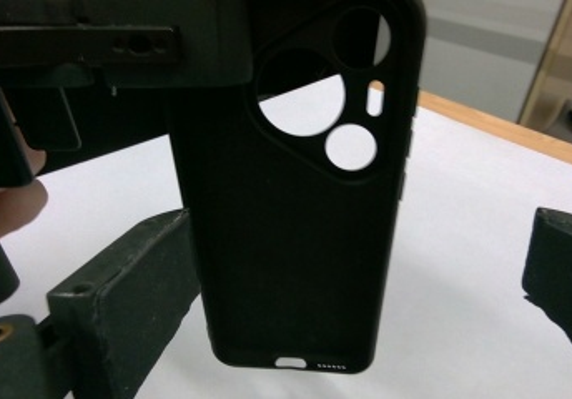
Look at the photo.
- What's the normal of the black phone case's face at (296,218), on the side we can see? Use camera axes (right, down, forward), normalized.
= (-0.17, 0.43, -0.89)
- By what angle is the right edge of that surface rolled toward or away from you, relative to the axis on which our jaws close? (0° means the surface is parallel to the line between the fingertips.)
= 4° toward me.
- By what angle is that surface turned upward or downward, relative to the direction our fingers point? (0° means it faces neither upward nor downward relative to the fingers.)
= 9° downward.
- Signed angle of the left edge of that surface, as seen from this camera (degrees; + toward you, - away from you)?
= -9
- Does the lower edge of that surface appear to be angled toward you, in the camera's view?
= Nope.
